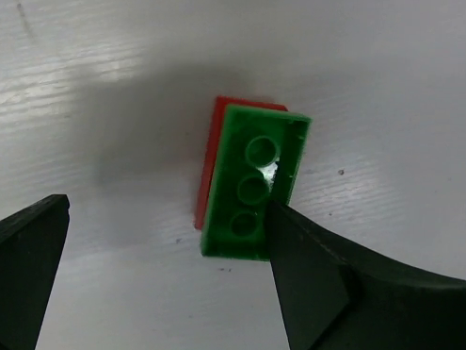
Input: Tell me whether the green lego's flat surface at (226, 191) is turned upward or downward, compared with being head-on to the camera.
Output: Down.
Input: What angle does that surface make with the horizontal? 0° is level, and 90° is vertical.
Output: 1°.
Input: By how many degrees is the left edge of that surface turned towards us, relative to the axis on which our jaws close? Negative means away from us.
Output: 4
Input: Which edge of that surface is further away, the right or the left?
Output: Right.
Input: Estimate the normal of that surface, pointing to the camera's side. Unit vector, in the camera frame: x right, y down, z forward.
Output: x=0.20, y=0.33, z=-0.92
